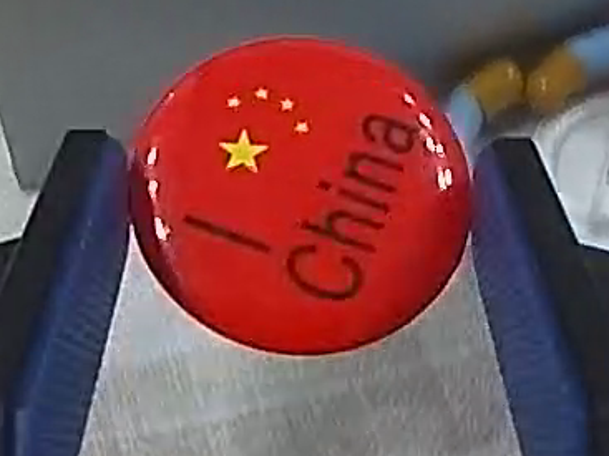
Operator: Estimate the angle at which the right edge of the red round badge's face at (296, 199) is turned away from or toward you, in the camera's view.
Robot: away by 3 degrees
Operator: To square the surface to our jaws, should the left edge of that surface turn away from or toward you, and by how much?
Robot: turn it away from me by 1 degree
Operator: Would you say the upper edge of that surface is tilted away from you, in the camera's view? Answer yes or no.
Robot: yes
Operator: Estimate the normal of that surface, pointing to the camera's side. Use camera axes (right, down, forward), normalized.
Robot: (0.05, -0.33, -0.94)
